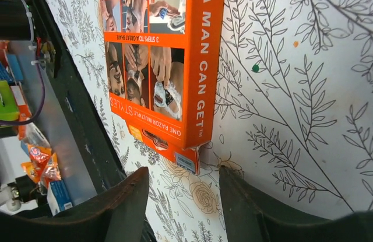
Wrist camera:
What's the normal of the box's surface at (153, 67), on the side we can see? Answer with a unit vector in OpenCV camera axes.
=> [-0.73, 0.20, -0.66]
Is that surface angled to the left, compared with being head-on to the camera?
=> Yep
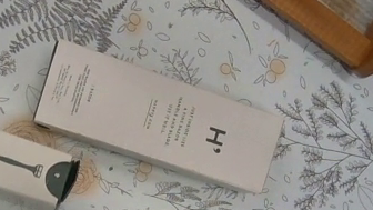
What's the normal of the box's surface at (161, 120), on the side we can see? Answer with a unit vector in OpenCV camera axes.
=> [0.30, -0.14, -0.94]
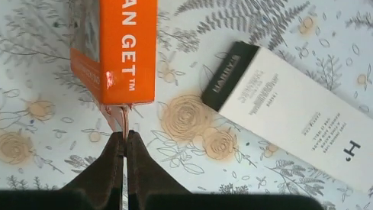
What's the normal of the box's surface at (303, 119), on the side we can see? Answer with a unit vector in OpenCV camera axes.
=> [0.32, 0.29, -0.90]
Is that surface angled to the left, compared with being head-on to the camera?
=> Nope
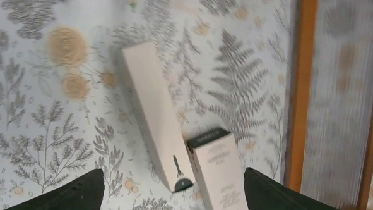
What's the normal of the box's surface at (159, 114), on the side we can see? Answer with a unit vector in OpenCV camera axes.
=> [0.36, 0.10, -0.93]
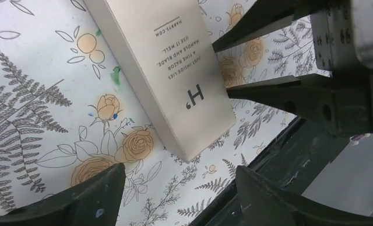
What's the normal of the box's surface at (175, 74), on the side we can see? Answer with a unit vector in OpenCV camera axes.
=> [0.54, 0.17, -0.83]
